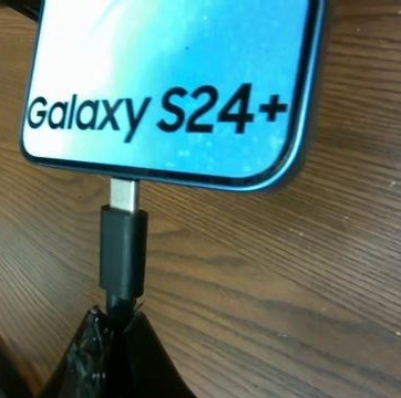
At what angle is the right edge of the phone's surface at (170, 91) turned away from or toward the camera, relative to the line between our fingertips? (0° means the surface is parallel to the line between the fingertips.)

toward by 38°

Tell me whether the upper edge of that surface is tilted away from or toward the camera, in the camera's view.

away

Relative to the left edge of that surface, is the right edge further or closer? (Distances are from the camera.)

closer

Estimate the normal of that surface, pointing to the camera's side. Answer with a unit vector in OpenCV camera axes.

x=-0.45, y=-0.09, z=-0.89

